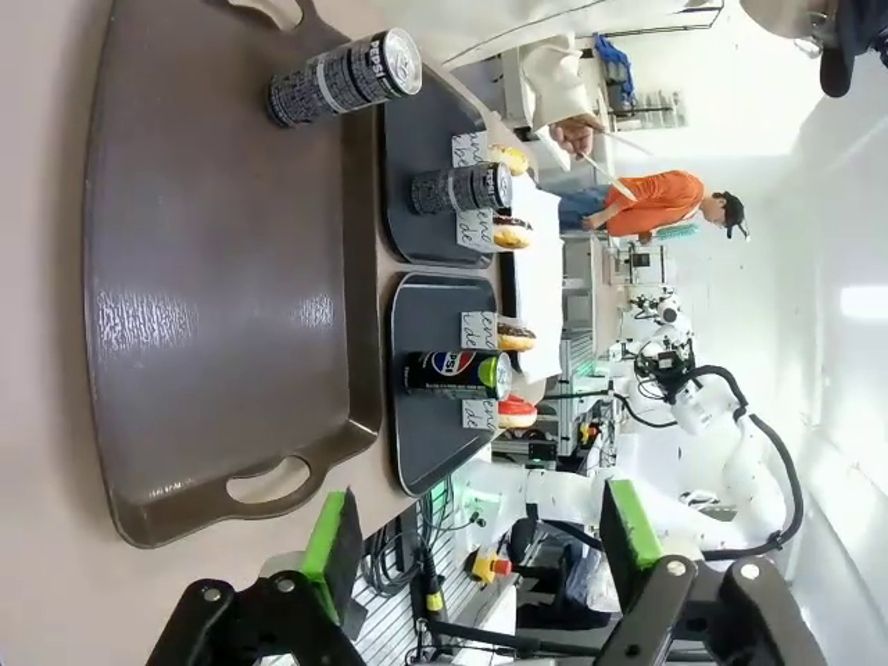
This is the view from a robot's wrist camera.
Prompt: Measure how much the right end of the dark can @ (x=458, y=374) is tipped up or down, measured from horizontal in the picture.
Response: 5° down

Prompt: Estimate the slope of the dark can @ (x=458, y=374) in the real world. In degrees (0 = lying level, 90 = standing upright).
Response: 87°

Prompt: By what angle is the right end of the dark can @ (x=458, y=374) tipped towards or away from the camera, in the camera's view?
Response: 25° towards

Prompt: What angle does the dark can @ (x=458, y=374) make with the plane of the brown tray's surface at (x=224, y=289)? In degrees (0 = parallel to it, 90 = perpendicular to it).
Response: 86°

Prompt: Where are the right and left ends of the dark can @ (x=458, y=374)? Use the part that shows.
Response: (x=511, y=379) and (x=405, y=369)

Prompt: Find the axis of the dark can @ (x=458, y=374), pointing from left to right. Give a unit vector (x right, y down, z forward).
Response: (0.89, 0.05, -0.45)

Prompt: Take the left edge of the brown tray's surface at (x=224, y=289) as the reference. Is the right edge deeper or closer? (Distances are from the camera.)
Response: deeper

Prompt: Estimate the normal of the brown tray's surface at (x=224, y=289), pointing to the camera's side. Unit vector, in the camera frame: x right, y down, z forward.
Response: (0.91, -0.01, -0.42)

